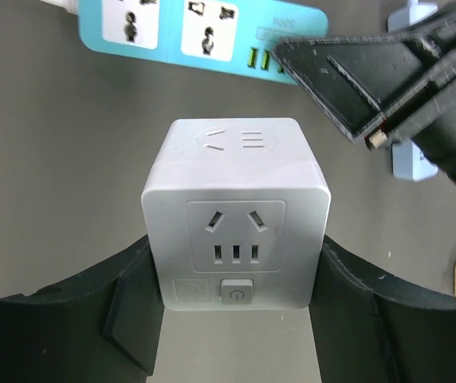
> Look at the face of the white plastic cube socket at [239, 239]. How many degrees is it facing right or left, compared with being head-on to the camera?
5° right
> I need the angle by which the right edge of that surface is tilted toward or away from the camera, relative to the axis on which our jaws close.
4° away
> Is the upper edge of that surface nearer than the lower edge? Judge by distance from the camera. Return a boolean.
true
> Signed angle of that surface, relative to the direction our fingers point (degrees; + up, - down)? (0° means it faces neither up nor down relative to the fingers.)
21
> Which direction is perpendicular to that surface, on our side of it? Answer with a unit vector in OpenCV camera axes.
(0.04, 0.48, -0.88)
